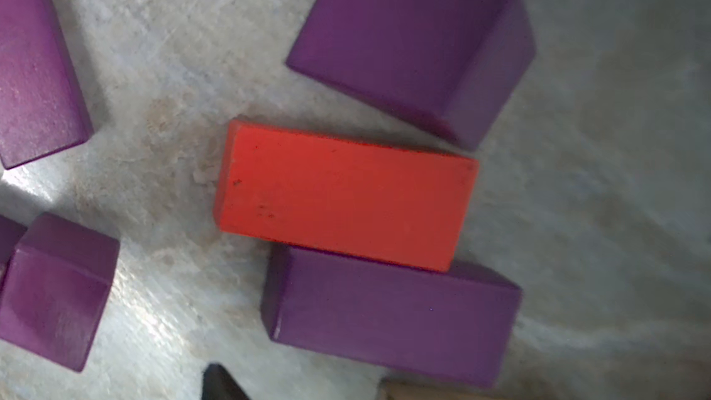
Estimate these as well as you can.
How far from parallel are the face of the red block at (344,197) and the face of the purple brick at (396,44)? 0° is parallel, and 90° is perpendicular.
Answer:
41 deg.
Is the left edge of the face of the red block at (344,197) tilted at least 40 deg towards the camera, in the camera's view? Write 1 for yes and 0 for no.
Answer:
0
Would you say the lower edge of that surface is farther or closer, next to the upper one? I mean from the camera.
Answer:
Farther.
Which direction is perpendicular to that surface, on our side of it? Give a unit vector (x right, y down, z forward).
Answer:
[0.34, 0.35, -0.87]
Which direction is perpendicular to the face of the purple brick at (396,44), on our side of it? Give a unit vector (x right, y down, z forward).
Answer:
[-0.22, -0.05, -0.97]
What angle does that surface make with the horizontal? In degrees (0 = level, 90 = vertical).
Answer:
40 deg.
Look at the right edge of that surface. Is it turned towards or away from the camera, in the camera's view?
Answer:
Towards the camera.
